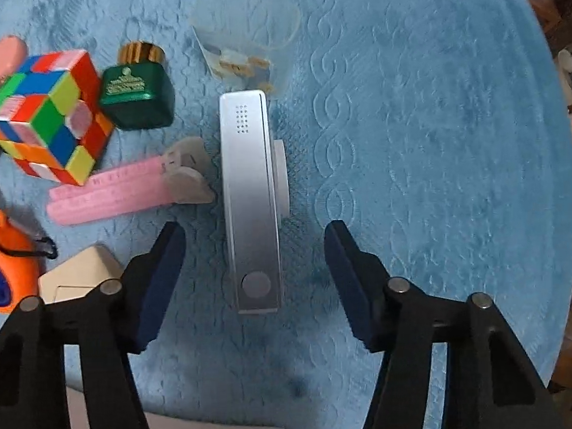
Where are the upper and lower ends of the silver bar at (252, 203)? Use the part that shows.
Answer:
(245, 90) and (259, 314)
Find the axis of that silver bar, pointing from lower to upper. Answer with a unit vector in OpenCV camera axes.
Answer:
[-0.07, -1.00, -0.02]
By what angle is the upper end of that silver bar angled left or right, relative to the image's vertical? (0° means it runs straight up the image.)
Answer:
left by 4°
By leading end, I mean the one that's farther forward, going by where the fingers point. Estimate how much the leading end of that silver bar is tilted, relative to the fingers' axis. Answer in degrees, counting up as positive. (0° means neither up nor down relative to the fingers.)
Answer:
64
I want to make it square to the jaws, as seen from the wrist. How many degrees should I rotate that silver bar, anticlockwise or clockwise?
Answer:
turn it clockwise by 4°
